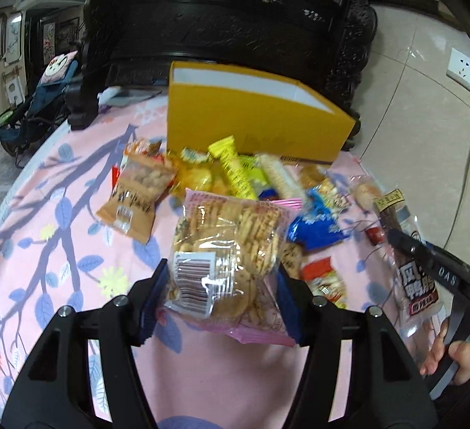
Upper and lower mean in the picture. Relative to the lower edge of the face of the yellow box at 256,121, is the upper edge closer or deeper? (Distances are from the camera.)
closer
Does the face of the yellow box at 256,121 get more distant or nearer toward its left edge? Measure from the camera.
nearer
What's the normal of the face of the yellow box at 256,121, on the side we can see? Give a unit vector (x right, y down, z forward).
(0.21, 0.79, -0.58)
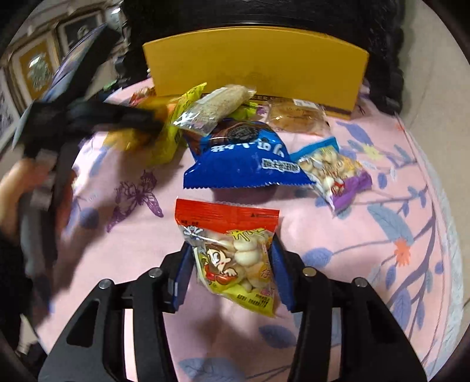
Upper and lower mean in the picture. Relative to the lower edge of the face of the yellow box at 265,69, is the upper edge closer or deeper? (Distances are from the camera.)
closer
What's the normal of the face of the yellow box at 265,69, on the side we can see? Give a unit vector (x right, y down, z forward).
(-0.21, 0.81, -0.55)
